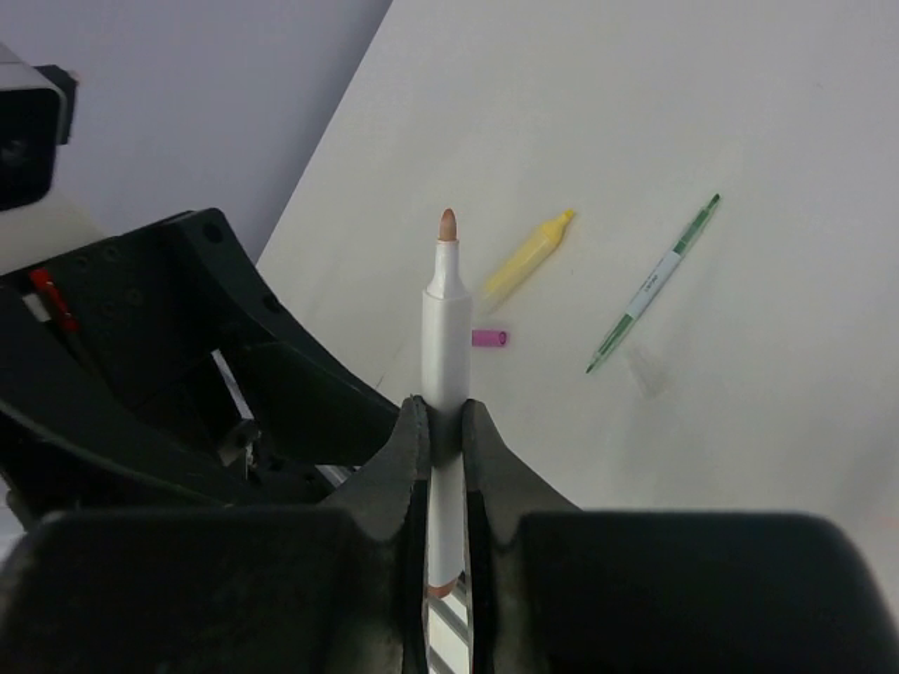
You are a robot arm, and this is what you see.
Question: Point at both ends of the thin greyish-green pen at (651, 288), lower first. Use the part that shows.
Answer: (588, 373) and (720, 195)

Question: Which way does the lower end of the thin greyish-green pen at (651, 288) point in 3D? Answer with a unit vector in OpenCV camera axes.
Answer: x=-0.57, y=0.81, z=0.14

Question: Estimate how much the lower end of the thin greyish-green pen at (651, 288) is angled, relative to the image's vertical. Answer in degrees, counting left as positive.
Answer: 37

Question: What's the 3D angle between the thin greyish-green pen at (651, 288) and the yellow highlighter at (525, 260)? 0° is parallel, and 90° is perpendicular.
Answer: 12 deg

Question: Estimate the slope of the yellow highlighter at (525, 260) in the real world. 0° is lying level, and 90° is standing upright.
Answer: 0 deg

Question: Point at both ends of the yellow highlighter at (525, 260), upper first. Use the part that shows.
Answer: (573, 211) and (479, 307)

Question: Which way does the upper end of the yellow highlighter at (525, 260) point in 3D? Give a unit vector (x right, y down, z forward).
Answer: x=0.67, y=-0.69, z=-0.27

